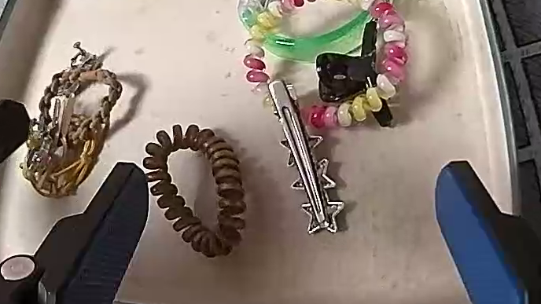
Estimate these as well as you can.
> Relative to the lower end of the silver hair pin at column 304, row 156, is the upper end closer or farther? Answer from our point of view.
Farther
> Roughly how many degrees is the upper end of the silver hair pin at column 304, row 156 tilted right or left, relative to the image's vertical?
21° left
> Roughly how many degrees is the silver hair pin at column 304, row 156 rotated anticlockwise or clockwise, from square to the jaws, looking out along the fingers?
25° anticlockwise
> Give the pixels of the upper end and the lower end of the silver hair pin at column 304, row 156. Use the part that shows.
column 275, row 79 and column 334, row 233
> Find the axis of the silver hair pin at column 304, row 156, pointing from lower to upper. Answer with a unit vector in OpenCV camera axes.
(-0.33, -0.93, 0.18)
